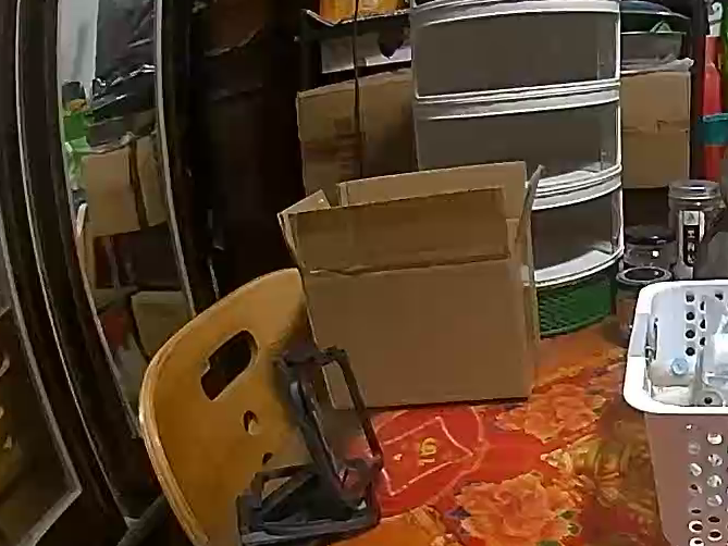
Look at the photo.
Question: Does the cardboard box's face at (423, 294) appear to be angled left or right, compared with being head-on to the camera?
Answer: Left

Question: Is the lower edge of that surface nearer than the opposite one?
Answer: No

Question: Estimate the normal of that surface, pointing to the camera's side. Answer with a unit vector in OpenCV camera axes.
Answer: [-0.32, 0.36, -0.88]

